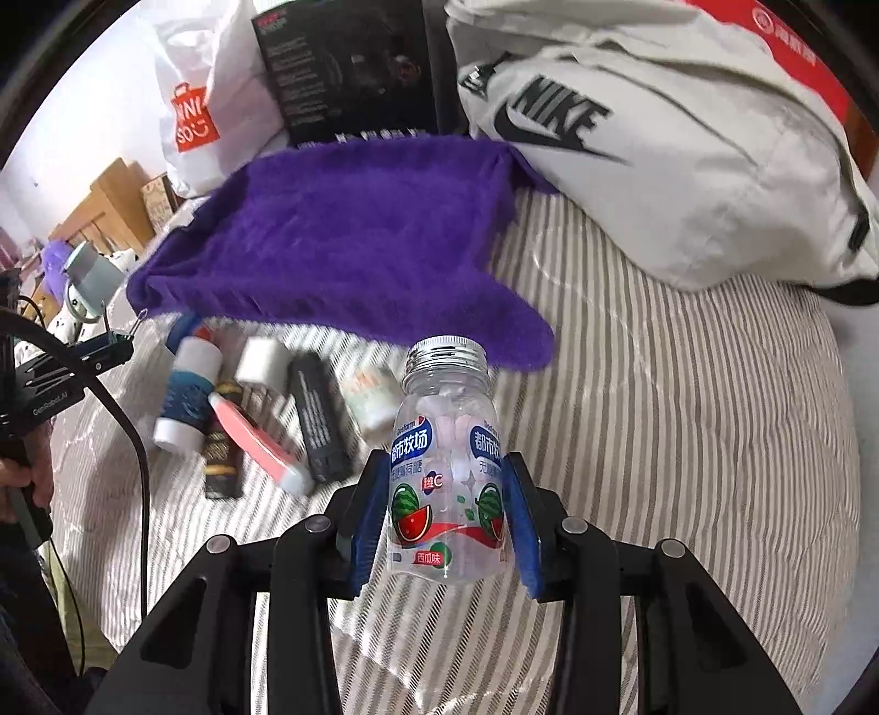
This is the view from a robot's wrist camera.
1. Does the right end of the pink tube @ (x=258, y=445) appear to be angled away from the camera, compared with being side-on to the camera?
No
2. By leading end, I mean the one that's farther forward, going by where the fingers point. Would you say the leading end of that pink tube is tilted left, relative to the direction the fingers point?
Yes
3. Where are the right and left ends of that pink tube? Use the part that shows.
(x=310, y=492) and (x=209, y=395)
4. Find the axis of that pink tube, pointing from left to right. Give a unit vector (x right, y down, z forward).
x=0.84, y=0.48, z=-0.25
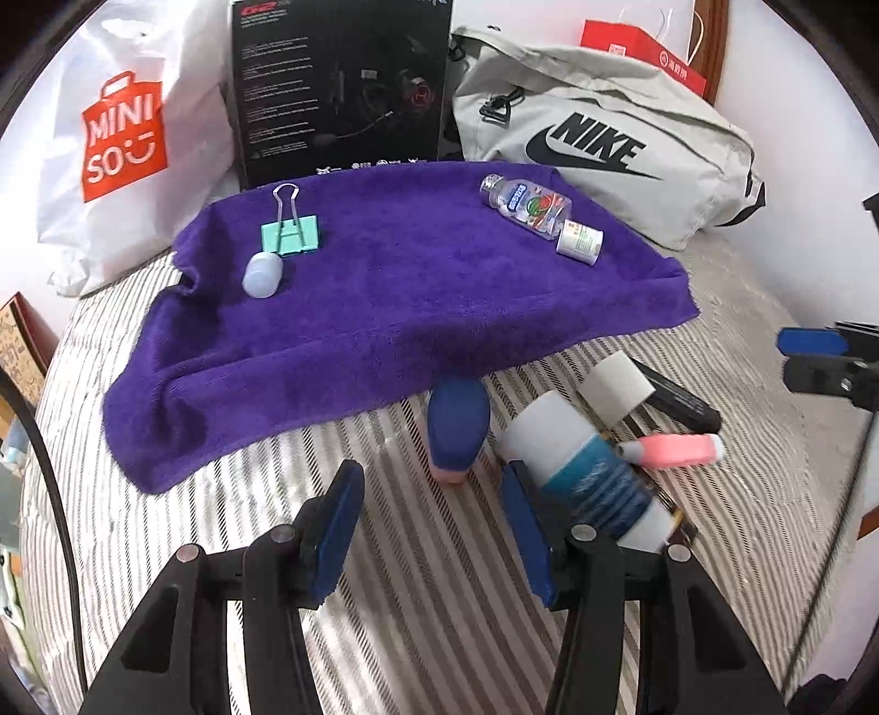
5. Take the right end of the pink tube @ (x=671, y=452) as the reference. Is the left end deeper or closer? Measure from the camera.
Closer
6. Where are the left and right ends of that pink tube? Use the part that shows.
(x=618, y=453) and (x=724, y=449)
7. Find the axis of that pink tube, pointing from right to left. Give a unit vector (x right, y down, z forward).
x=-0.98, y=-0.11, z=-0.15
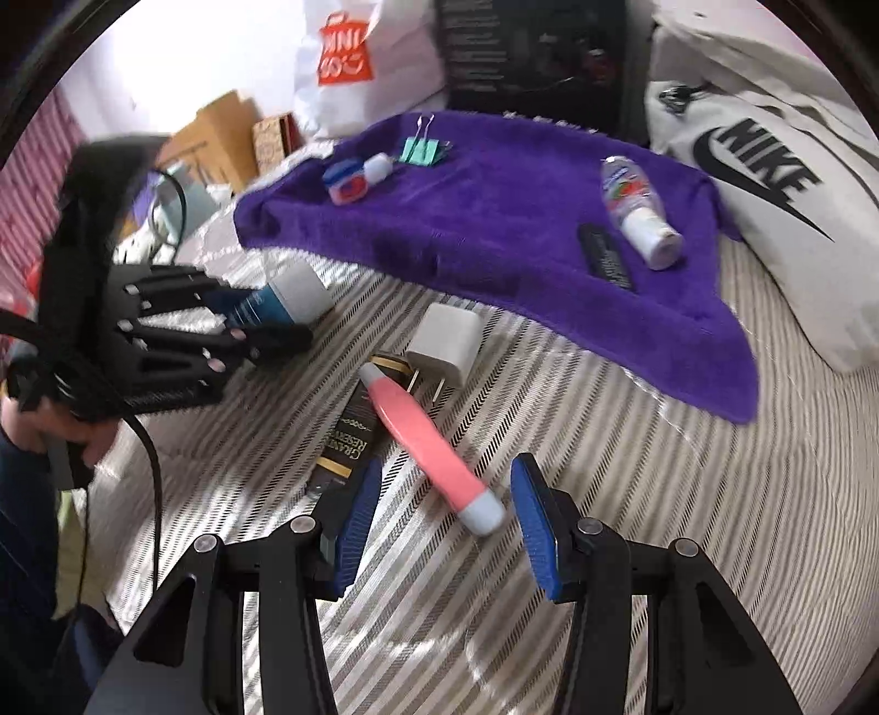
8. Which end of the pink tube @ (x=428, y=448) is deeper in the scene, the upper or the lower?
Upper
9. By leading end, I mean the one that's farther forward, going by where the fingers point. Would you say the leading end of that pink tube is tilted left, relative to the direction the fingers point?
Yes
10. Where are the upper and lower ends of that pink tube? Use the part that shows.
(x=364, y=364) and (x=495, y=530)
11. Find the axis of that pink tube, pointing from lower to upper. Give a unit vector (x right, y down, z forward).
x=-0.61, y=-0.69, z=0.39
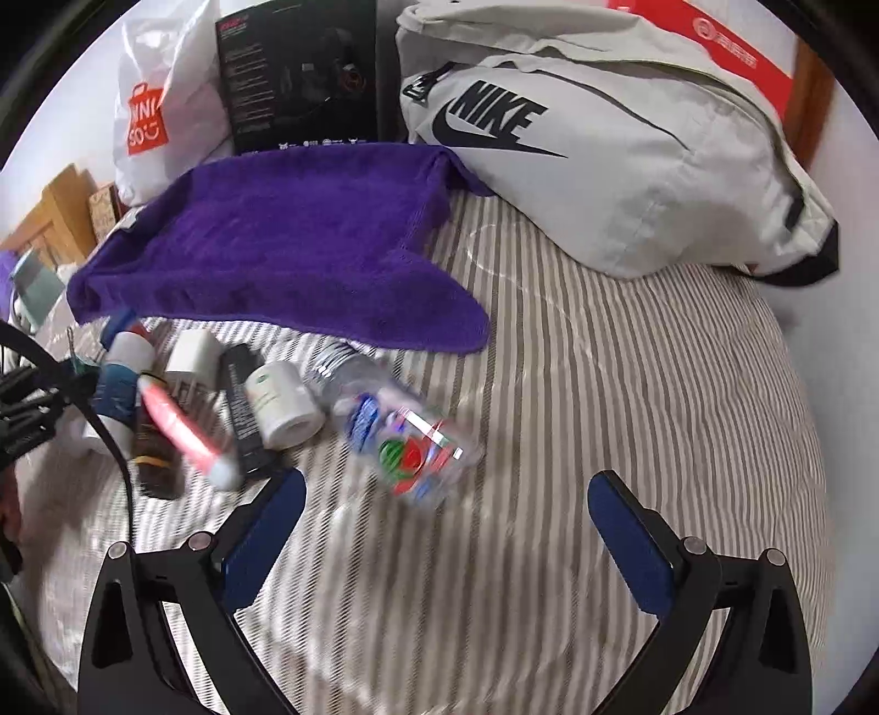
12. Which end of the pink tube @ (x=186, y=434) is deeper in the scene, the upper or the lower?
Upper
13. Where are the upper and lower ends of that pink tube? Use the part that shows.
(x=142, y=375) and (x=236, y=489)
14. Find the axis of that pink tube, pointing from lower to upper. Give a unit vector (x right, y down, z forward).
x=-0.83, y=-0.54, z=0.14
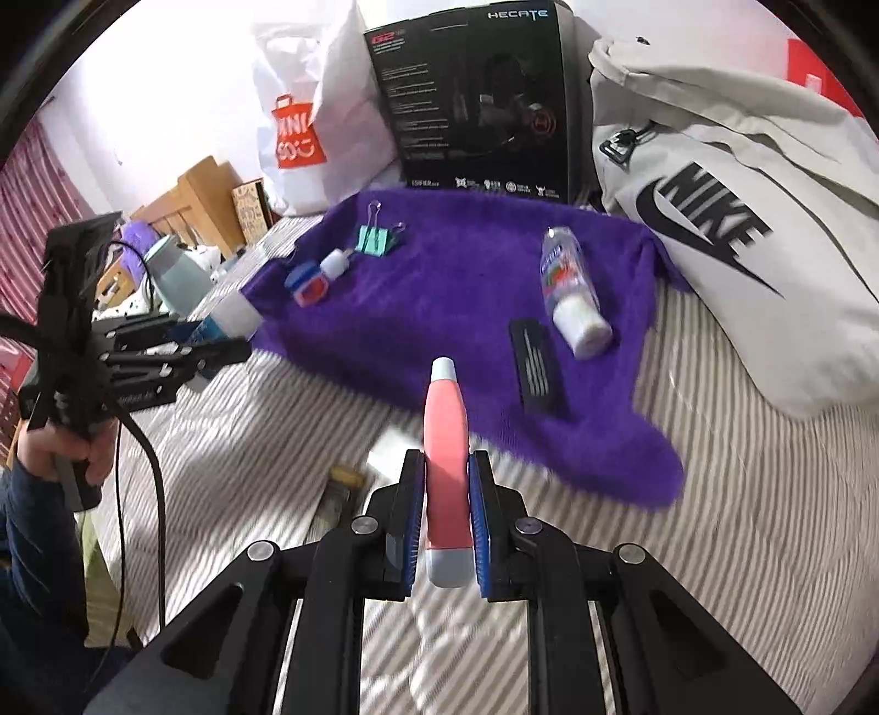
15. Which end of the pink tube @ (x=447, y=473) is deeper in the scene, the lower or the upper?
Upper
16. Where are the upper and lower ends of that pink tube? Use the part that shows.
(x=444, y=357) and (x=450, y=588)
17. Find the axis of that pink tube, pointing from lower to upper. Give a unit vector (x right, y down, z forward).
x=-0.01, y=-0.86, z=0.51
